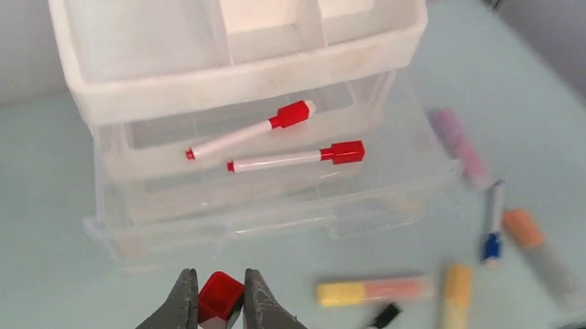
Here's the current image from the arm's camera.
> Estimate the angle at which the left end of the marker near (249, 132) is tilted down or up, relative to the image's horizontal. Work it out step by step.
Ends: left (186, 157); right (315, 106)
Result: 22° down
